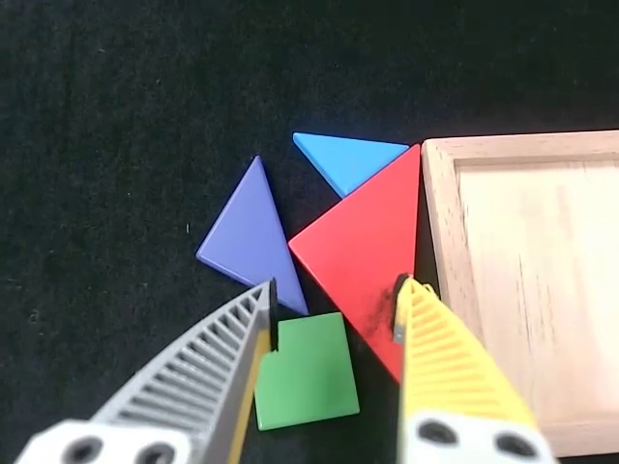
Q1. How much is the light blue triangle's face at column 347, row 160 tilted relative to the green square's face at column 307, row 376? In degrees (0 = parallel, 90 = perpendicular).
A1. 2 degrees.

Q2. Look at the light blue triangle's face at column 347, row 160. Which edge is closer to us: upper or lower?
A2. The lower edge.

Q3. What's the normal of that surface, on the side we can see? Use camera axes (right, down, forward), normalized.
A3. (0.05, -0.22, -0.98)

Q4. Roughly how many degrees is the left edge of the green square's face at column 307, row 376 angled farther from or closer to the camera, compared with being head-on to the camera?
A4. 2 degrees closer to the camera.

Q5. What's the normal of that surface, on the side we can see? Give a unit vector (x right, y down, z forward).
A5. (0.04, -0.25, -0.97)

